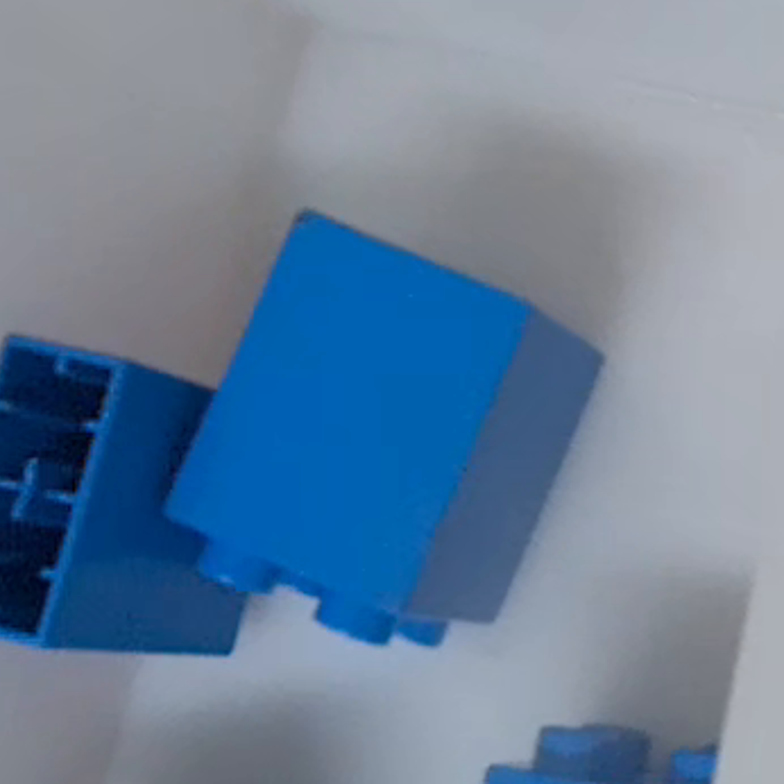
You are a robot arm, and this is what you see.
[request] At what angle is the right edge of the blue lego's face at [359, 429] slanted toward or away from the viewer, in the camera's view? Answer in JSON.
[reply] {"direction": "toward", "degrees": 23}
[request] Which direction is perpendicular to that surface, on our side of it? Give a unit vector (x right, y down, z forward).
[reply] x=-0.37, y=-0.17, z=-0.91
